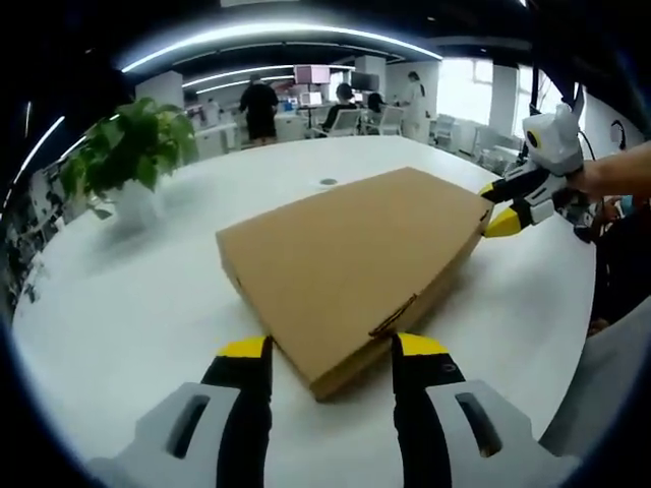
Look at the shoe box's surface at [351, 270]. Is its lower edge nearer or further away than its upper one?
nearer
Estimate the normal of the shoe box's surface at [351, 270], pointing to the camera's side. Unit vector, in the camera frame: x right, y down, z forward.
(-0.02, -0.77, -0.64)
